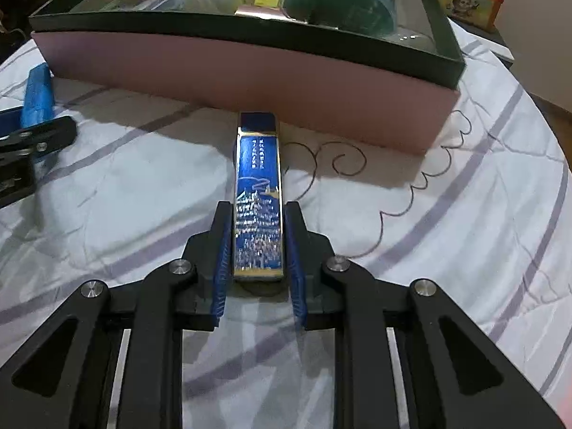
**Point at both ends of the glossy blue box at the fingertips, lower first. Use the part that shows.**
(x=258, y=280) and (x=256, y=112)

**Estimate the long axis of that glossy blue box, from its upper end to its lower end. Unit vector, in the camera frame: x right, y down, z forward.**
(0.06, 0.93, -0.37)

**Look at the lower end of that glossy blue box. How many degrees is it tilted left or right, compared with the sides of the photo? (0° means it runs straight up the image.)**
1 degree right

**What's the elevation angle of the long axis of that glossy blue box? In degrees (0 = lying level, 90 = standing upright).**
1 degree

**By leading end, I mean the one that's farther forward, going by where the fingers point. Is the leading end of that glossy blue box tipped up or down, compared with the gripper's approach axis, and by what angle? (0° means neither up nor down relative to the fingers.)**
39 degrees up

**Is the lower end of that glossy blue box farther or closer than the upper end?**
closer

